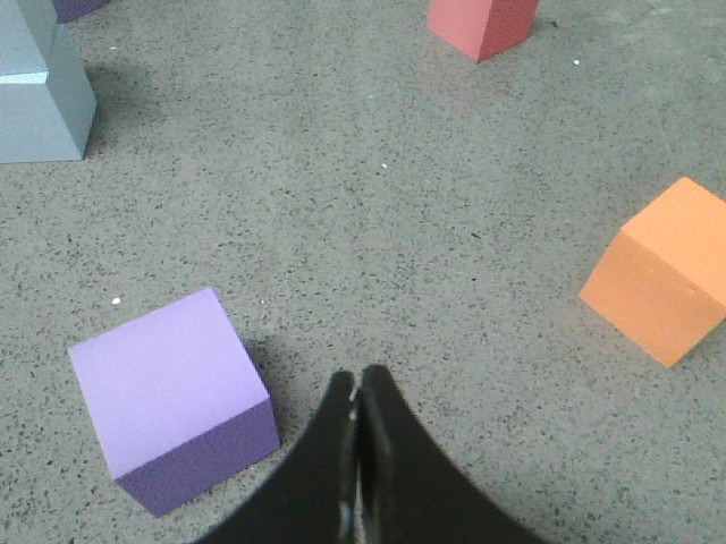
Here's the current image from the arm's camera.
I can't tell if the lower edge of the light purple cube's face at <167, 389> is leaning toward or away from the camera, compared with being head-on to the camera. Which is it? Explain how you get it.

Normal (right, down, forward): (0.06, -0.56, -0.83)
Result: Toward.

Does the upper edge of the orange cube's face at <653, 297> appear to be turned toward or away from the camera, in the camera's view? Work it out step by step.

Normal (right, down, forward): (-0.77, 0.50, -0.41)
Result: Toward.

